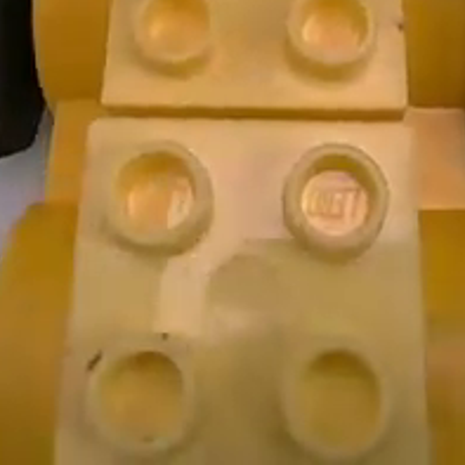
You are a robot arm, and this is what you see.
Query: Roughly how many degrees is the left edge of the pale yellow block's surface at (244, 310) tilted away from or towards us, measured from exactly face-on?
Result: away from us by 4°
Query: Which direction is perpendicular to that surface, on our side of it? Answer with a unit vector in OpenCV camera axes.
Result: [-0.08, -0.13, -0.99]
